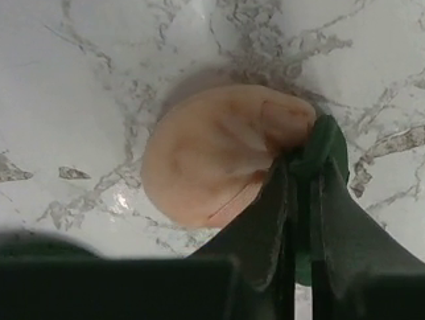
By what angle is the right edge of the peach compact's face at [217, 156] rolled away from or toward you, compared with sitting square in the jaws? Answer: 6° toward me
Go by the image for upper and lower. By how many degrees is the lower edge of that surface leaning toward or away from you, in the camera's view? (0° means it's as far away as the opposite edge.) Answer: 26° away from me
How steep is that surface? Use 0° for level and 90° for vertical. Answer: 20°
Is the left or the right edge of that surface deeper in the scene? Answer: the left edge
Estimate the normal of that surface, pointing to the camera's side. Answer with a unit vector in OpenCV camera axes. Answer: x=-0.28, y=0.43, z=-0.86
